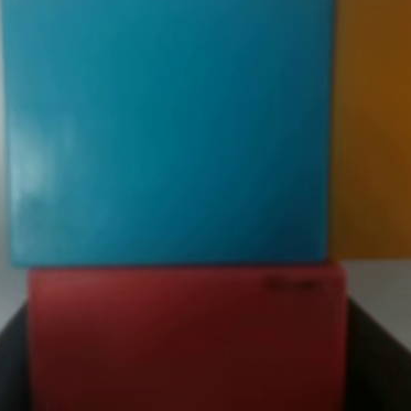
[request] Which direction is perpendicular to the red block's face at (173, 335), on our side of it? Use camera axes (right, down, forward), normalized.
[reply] x=0.08, y=0.25, z=-0.97
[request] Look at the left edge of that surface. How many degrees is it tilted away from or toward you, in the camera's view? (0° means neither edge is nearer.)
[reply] Toward me by 2°
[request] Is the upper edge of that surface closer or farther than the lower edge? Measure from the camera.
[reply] Closer
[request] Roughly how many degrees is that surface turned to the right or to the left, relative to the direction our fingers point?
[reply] 0°
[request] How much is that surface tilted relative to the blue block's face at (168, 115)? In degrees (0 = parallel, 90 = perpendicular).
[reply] 3°
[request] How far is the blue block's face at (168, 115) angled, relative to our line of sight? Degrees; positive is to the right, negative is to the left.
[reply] 4
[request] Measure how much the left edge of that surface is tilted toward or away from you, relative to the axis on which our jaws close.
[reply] Toward me by 2°
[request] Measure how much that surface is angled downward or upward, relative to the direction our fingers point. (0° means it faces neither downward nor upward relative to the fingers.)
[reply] Upward by 12°
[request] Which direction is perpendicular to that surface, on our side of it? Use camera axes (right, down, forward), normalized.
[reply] x=0.12, y=0.27, z=-0.96
